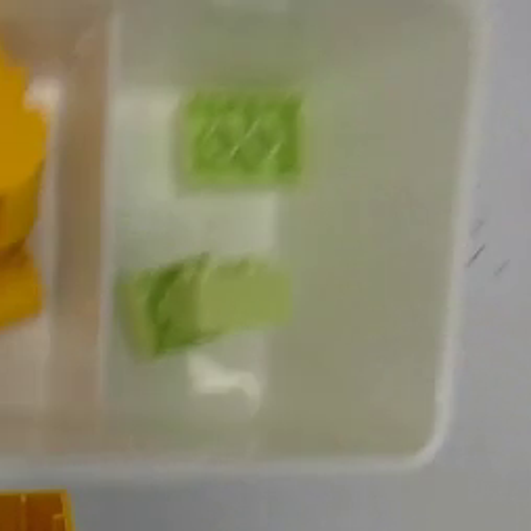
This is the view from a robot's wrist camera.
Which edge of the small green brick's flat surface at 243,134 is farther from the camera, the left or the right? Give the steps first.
Normal (right, down, forward): (0.48, -0.04, -0.87)
Result: right
